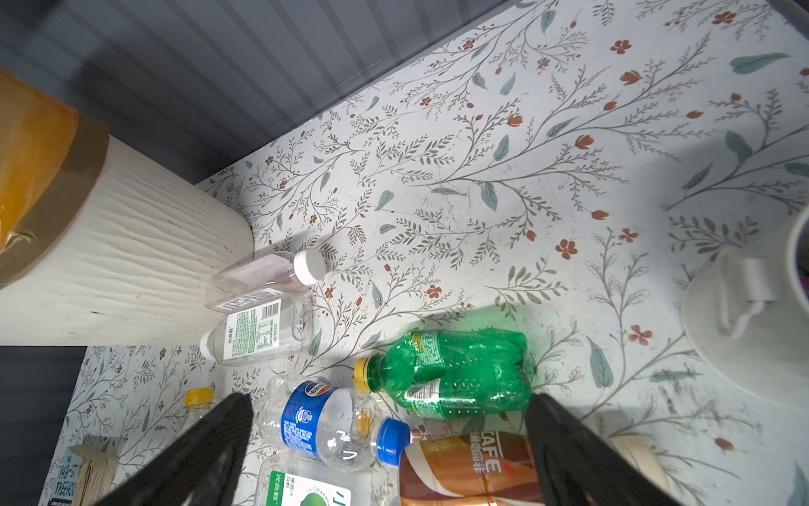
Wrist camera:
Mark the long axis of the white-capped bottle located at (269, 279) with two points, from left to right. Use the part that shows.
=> (204, 299) and (324, 262)
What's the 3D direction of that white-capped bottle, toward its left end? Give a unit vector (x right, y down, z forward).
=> x=-0.94, y=0.26, z=0.23
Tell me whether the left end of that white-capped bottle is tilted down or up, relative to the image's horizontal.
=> Down
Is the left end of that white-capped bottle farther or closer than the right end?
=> Farther
